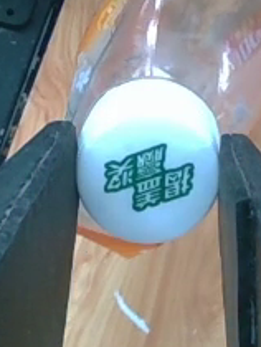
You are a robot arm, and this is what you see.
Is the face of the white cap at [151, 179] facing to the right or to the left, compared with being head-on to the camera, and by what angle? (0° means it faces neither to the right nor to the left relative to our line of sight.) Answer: 4° to the right
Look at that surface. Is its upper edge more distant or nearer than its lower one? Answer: nearer
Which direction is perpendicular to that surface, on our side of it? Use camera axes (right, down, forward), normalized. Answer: [0.03, 0.34, -0.94]
